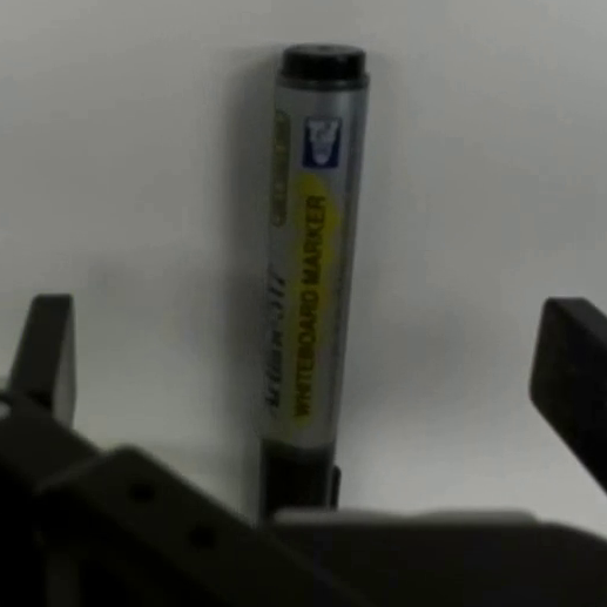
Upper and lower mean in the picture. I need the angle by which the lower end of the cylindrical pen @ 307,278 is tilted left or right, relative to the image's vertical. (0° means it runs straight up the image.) left by 4 degrees
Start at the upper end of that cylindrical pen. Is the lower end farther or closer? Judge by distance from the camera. farther
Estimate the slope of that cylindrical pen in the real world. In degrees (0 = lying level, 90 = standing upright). 0 degrees
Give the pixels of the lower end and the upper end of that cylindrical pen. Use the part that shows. 292,517 and 322,44
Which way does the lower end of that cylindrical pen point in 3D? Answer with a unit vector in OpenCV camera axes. [-0.06, 0.91, 0.41]
